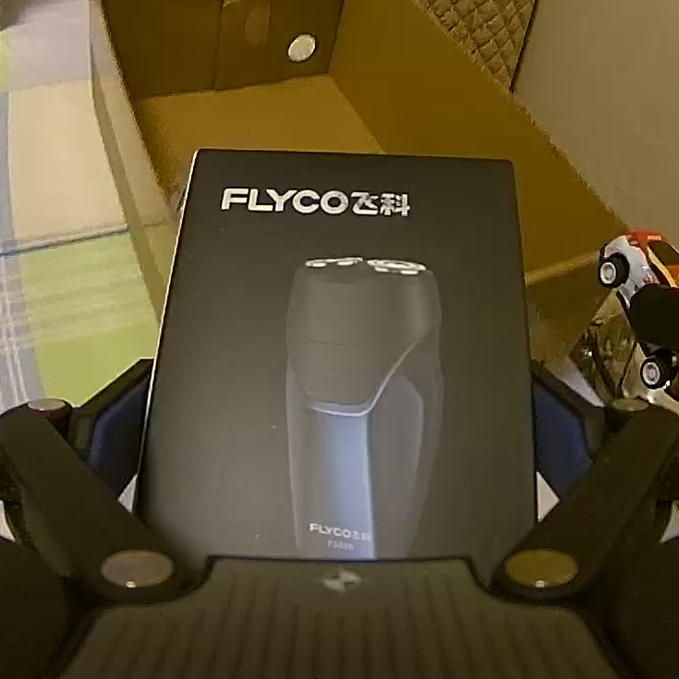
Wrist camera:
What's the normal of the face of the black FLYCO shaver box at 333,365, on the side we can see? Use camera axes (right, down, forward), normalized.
x=-0.01, y=-0.36, z=-0.93

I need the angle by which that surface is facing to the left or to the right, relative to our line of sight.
1° left

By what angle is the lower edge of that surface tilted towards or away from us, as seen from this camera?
19° towards

